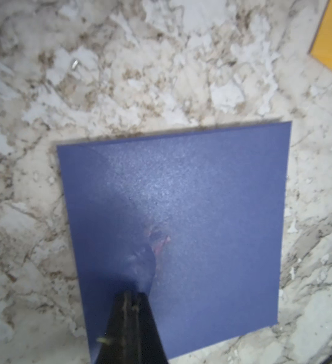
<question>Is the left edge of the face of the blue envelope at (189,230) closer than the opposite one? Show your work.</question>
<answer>Normal (right, down, forward): x=0.39, y=0.15, z=-0.91
Result: Yep</answer>
